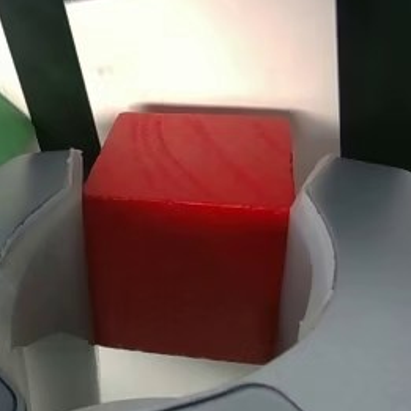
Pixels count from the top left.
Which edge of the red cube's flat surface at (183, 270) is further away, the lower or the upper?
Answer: Lower
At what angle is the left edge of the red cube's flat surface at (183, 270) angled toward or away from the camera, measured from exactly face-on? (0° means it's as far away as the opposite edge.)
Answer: 7 degrees away
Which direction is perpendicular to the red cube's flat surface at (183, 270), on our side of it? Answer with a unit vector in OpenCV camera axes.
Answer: [-0.07, 0.46, -0.89]
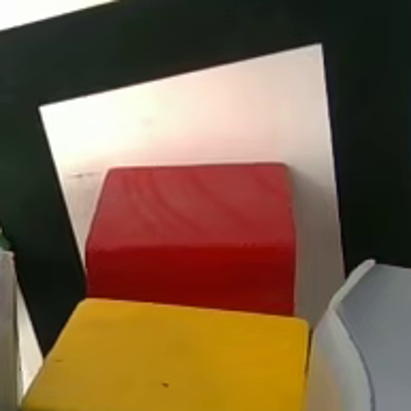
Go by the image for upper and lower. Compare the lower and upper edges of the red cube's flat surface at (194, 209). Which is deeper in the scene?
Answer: Upper
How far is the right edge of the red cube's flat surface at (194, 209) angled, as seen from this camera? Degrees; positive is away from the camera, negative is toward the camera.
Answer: -6
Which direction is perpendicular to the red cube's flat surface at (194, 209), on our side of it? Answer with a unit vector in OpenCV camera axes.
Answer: [-0.04, -0.91, -0.42]
